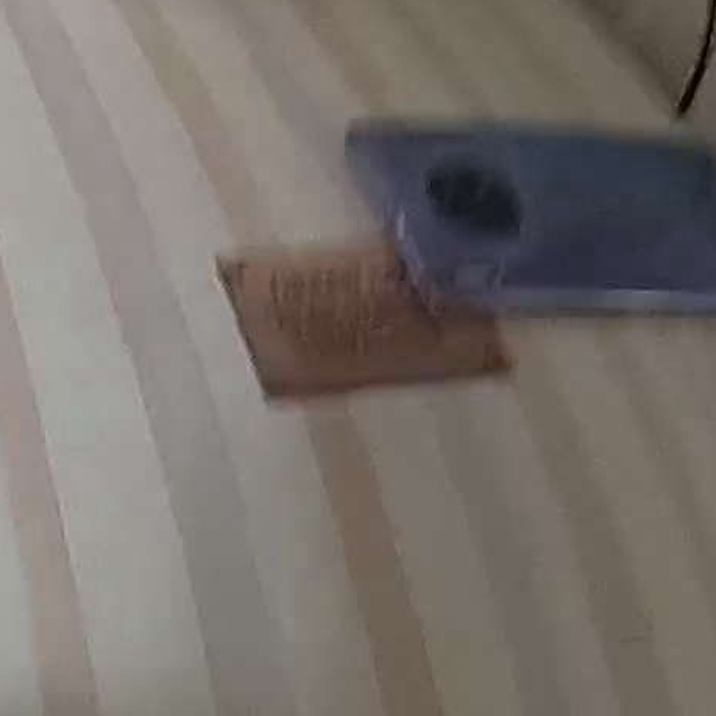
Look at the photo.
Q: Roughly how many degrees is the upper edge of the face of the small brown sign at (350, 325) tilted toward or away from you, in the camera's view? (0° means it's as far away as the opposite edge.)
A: away from me by 37 degrees
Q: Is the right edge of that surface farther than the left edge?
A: yes
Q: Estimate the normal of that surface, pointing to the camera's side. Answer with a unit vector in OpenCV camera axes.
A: (0.19, -0.57, -0.80)
